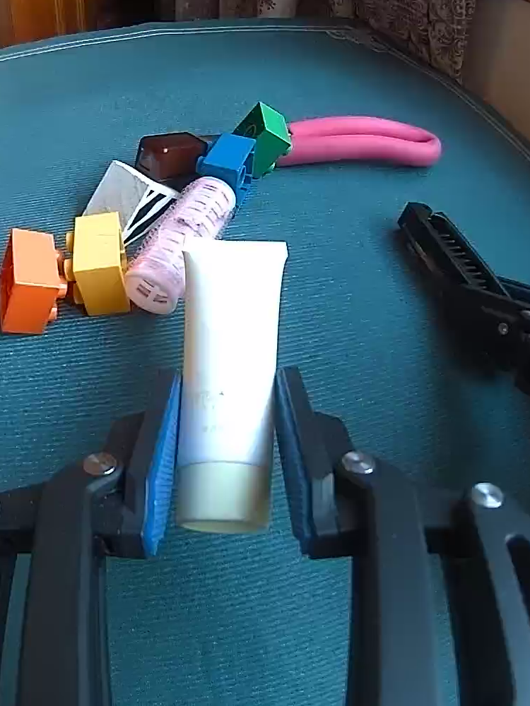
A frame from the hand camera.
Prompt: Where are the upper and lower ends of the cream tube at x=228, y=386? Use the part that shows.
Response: x=236, y=239 and x=218, y=532

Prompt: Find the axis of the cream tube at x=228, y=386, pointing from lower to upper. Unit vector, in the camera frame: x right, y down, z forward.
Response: x=0.03, y=-0.97, z=0.25

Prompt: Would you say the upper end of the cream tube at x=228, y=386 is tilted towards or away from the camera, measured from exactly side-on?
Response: Away.

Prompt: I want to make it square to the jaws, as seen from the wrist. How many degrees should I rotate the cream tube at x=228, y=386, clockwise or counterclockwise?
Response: Turn it counterclockwise by 4°.

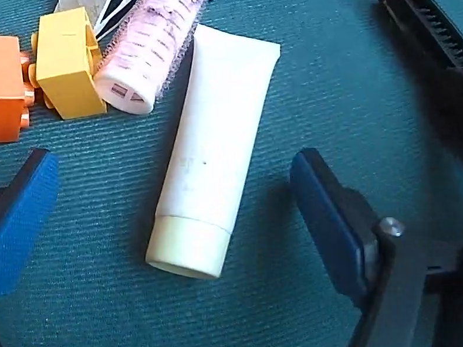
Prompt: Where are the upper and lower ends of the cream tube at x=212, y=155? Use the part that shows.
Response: x=241, y=33 and x=178, y=274

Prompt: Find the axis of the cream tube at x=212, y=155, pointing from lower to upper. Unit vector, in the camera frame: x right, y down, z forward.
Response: x=0.20, y=-0.91, z=0.35

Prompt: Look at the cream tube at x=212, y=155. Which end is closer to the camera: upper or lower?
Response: Lower.

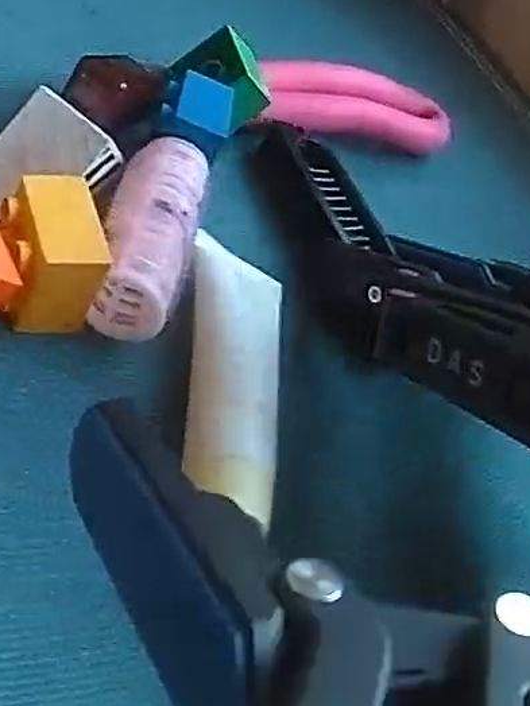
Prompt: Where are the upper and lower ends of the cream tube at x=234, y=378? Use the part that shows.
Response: x=232, y=227 and x=227, y=528

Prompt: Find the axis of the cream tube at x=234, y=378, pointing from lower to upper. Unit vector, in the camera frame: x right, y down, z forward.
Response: x=-0.04, y=-0.78, z=0.62

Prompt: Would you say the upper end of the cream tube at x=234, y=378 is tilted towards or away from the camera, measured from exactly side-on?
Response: Away.

